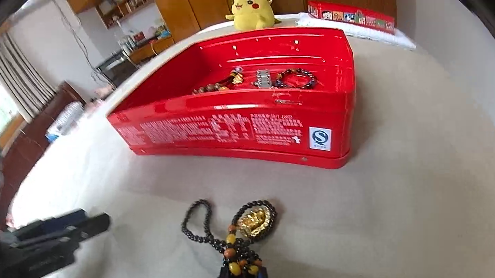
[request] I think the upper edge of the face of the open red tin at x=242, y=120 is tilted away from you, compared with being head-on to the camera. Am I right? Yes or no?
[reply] No.
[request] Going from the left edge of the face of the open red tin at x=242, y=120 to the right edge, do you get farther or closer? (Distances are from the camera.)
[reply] Closer.
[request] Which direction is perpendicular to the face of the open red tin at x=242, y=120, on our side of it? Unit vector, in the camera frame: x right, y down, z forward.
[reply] [-0.32, 0.64, -0.70]
